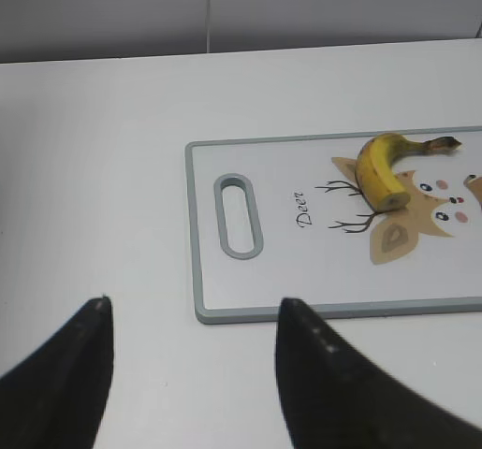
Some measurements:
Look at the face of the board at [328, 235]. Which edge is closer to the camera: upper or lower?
lower
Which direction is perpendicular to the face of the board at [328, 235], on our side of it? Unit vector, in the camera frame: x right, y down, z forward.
(0.05, -0.64, -0.76)
